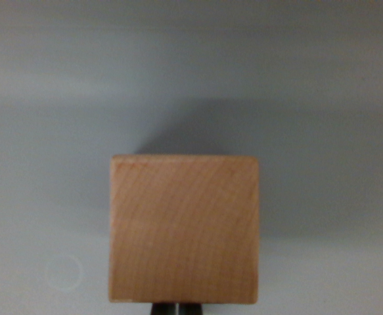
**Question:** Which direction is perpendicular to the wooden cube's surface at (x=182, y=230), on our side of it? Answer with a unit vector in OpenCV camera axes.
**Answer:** x=0.00, y=0.02, z=-1.00

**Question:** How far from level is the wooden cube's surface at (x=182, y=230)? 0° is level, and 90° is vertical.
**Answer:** 3°

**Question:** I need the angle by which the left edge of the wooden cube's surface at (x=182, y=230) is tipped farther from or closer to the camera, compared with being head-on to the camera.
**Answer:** 2° farther

